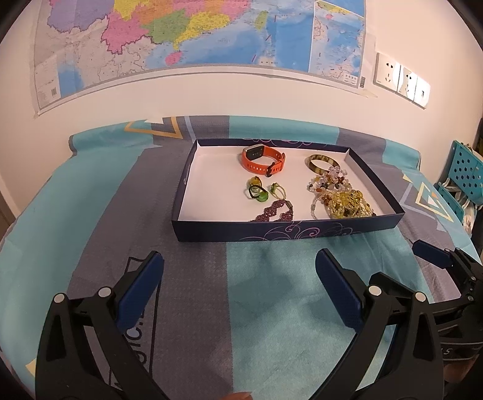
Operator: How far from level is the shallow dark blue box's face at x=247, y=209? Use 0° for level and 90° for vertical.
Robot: 1 degree
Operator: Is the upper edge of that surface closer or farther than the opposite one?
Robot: farther
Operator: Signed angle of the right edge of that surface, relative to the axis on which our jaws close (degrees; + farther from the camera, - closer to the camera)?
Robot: 1
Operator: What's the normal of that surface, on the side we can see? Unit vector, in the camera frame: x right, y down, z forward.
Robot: x=0.05, y=-0.73, z=-0.68
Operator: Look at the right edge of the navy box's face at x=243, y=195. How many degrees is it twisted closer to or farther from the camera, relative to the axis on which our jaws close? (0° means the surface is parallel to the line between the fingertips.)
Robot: 1 degree farther
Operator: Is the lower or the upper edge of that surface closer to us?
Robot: lower
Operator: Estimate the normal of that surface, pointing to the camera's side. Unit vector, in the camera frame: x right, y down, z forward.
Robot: x=0.04, y=-0.73, z=-0.68
